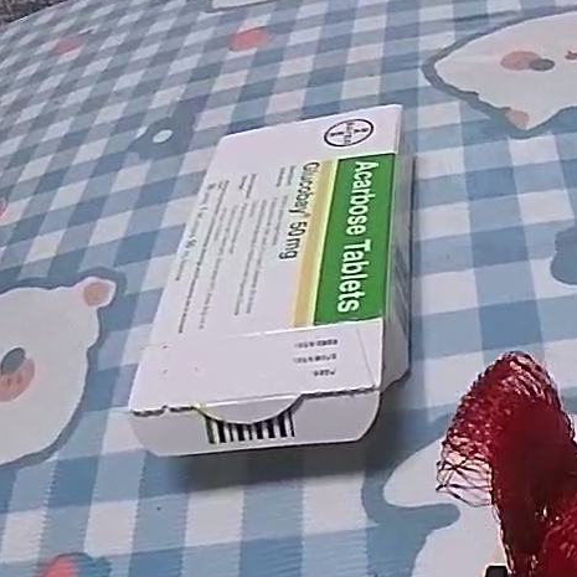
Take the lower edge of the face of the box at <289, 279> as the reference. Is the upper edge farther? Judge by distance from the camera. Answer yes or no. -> yes
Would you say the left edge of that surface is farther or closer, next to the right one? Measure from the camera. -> farther
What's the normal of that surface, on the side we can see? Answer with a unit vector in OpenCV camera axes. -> [-0.28, -0.70, -0.66]
